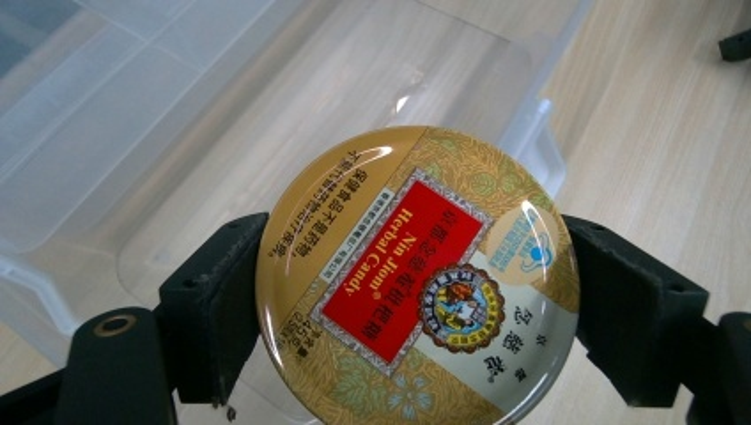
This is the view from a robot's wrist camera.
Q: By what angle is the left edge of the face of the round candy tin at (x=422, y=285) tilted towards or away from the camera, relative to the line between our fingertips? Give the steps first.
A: Normal (right, down, forward): (0.01, -0.19, -0.98)
Line between the fingertips: (1.00, 0.00, 0.00)
Result: Towards the camera by 1°
